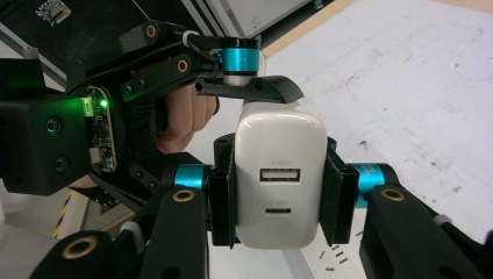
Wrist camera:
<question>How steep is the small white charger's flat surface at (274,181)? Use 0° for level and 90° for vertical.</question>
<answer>60°</answer>
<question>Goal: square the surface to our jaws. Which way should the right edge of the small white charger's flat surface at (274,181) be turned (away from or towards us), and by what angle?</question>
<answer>turn it 1° away from us</answer>
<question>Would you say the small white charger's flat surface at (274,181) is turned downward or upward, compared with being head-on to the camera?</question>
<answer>downward</answer>
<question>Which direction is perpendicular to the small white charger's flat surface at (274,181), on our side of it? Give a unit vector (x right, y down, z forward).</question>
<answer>x=-0.02, y=0.25, z=-0.97</answer>
